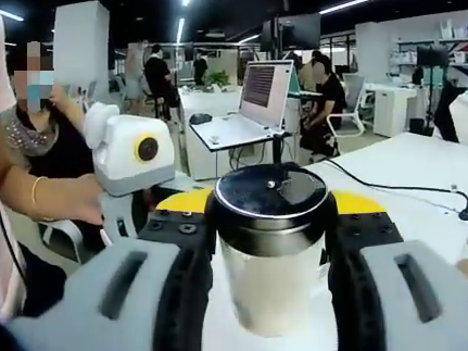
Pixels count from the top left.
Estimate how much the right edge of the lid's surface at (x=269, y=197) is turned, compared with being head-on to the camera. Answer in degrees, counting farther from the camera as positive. -2
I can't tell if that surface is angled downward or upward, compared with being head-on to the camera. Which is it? up
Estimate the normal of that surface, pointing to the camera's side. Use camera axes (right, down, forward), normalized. (-0.08, -0.86, -0.51)
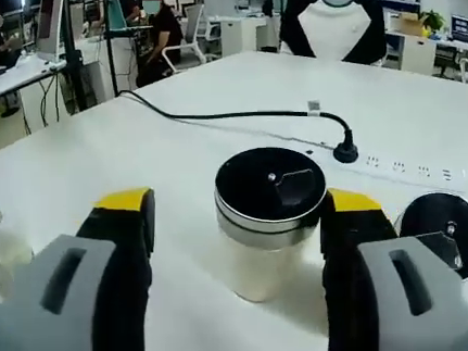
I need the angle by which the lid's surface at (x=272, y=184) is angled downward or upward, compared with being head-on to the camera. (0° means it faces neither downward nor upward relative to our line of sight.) up by 43 deg
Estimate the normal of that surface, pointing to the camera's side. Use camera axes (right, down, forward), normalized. (-0.05, -0.70, -0.71)
